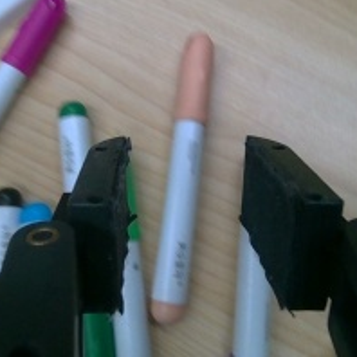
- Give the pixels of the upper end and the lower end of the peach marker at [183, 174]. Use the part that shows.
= [199, 33] and [166, 324]
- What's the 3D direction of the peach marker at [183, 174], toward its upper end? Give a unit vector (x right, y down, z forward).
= x=0.12, y=-0.98, z=0.13
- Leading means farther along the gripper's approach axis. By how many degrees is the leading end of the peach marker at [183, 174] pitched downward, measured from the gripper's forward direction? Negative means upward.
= -59
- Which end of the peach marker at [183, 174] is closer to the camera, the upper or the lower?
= lower
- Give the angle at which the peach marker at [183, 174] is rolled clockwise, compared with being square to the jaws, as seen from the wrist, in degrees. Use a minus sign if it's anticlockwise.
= 8
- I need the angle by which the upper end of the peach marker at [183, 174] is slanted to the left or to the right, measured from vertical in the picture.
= 6 degrees right
